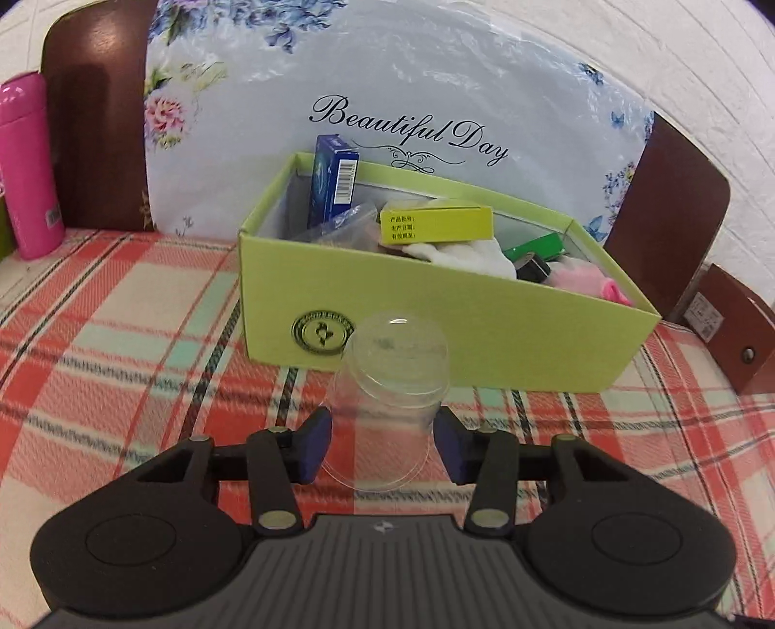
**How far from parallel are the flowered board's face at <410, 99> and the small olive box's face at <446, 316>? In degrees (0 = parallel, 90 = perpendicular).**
5°

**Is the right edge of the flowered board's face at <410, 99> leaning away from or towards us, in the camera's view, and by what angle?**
Away by 8°

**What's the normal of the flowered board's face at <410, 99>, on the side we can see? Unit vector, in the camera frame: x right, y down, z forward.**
x=0.07, y=0.61, z=-0.79

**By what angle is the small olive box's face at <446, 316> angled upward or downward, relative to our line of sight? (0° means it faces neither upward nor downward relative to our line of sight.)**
Down by 43°

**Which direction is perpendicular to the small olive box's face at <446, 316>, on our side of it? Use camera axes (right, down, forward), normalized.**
x=0.05, y=0.67, z=-0.74

